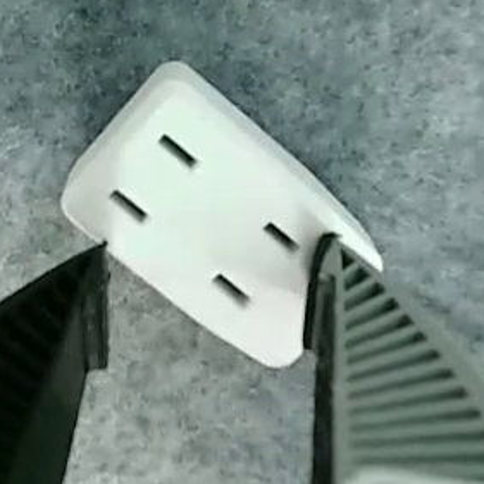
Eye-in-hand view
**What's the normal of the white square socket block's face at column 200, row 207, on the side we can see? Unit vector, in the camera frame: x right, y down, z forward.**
[0.01, 0.45, -0.89]

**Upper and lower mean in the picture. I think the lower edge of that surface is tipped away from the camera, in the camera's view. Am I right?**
yes

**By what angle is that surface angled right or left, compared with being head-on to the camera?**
2° left

